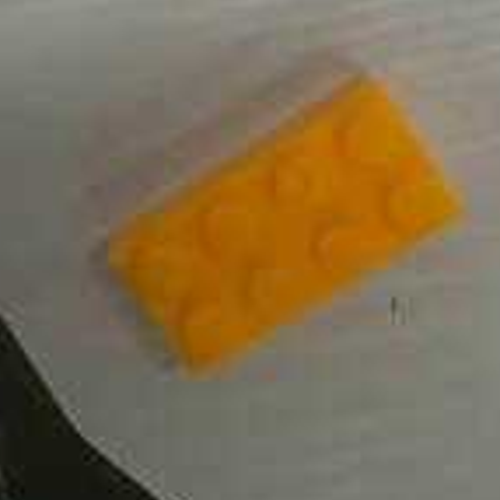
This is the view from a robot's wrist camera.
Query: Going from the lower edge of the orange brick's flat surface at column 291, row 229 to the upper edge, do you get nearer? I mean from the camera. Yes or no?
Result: Yes
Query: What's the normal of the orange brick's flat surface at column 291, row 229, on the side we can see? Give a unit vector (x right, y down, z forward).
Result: (0.02, 0.23, -0.97)
